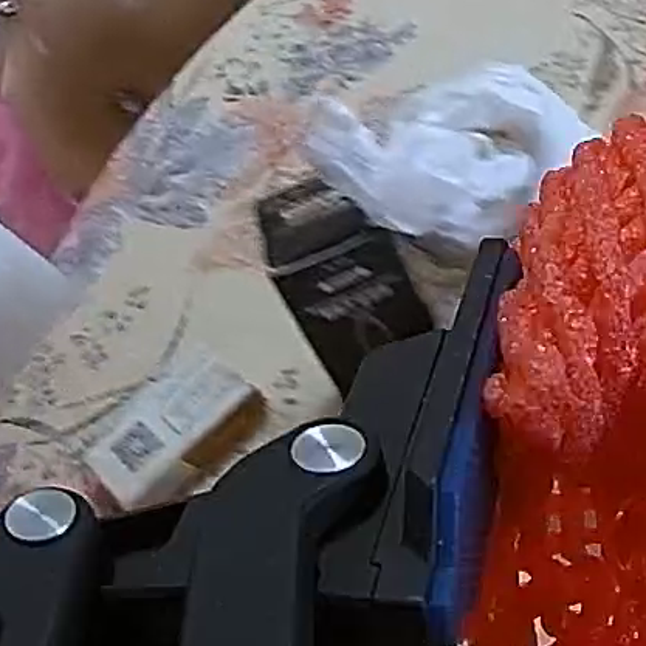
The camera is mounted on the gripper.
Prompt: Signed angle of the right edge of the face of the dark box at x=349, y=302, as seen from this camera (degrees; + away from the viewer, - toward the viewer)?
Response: 13

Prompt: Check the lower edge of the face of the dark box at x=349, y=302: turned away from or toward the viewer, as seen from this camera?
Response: Away from the viewer

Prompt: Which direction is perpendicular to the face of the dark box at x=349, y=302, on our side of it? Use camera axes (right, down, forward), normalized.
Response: [0.15, 0.62, -0.77]

